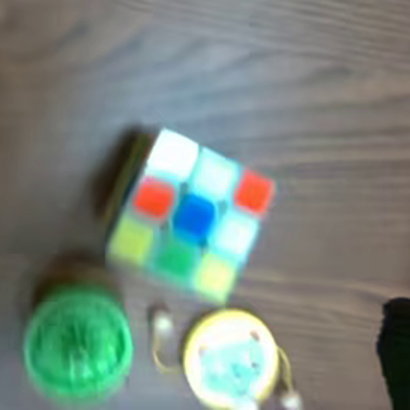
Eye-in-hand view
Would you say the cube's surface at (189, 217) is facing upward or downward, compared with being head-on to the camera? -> Down.
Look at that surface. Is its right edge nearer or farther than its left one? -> Farther.
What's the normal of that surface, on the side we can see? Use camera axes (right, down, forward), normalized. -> [0.26, 0.16, -0.95]
